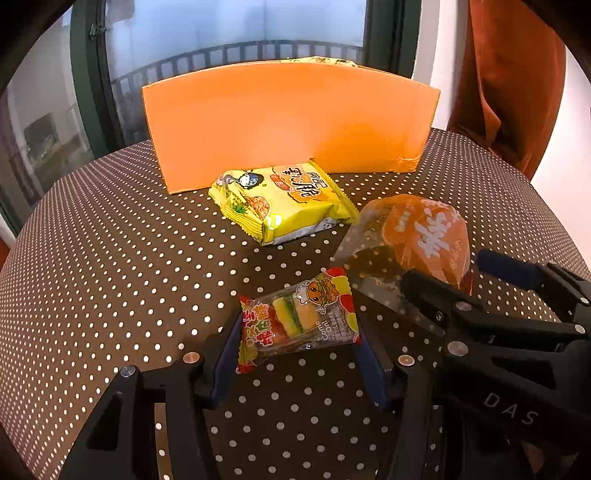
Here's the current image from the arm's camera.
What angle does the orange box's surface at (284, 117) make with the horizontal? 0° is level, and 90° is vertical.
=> 87°
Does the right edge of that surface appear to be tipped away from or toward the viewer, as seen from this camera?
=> away
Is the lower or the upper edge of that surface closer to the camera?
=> upper
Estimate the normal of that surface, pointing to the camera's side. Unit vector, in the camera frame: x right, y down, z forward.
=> (0.22, 0.68, -0.70)
